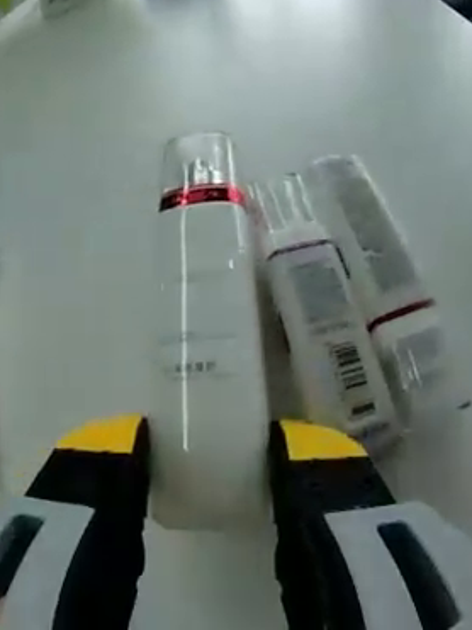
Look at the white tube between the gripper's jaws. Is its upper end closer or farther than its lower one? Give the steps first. Ends: upper (201,134); lower (214,527)
Axis, lower to upper (right, down, forward): [-0.07, -0.92, 0.39]
Result: Farther
